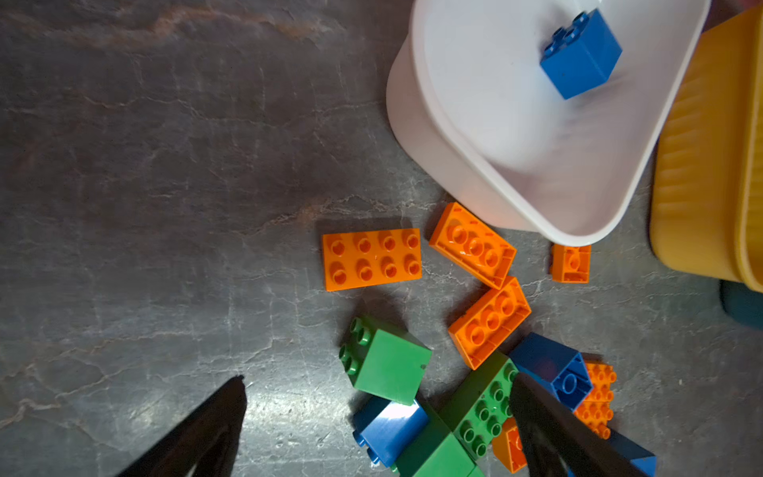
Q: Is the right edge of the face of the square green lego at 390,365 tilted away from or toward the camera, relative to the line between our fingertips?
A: away
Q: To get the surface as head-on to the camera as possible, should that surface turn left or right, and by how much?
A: turn it left by 23 degrees
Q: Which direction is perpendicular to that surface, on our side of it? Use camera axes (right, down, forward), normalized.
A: [0.33, 0.04, -0.94]
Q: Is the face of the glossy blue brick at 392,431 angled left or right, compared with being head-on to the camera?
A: right
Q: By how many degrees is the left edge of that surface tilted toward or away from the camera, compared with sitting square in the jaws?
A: toward by 18 degrees
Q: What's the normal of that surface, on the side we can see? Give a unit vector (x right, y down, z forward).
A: [0.33, 0.05, -0.94]
